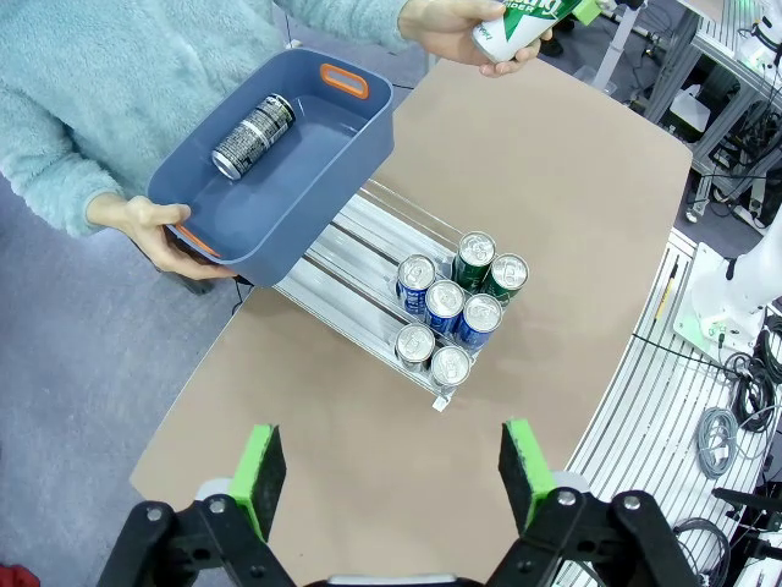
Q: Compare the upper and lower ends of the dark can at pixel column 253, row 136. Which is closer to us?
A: Lower.
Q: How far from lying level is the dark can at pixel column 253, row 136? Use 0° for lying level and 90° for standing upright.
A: 1 degree.
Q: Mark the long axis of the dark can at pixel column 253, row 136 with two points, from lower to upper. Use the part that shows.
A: column 221, row 171 and column 287, row 102
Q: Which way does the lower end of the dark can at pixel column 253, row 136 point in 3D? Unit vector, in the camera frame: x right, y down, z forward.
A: (-0.59, 0.78, -0.21)
